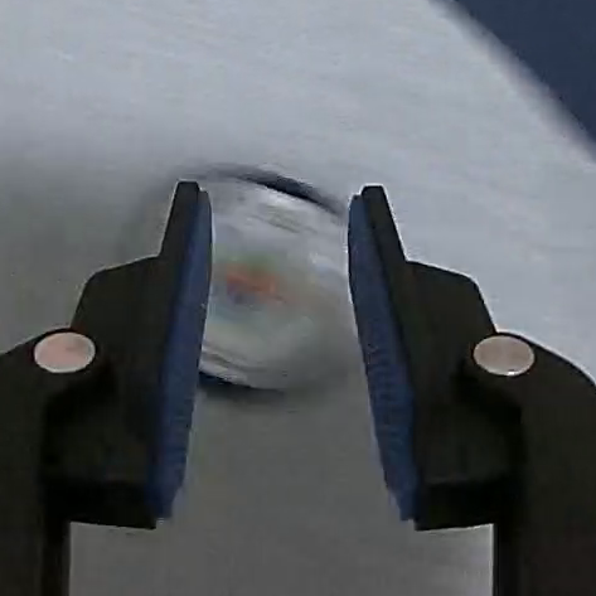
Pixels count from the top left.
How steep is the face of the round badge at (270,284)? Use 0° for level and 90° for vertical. 2 degrees.
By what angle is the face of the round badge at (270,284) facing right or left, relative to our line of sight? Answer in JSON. {"direction": "left", "degrees": 5}
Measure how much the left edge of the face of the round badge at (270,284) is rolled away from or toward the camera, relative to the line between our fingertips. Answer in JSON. {"direction": "away", "degrees": 5}
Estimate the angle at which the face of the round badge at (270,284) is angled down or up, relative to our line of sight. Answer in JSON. {"direction": "up", "degrees": 10}
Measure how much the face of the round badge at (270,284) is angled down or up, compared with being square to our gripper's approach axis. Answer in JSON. {"direction": "up", "degrees": 45}
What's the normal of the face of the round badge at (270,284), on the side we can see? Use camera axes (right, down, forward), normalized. (-0.05, -0.16, -0.99)
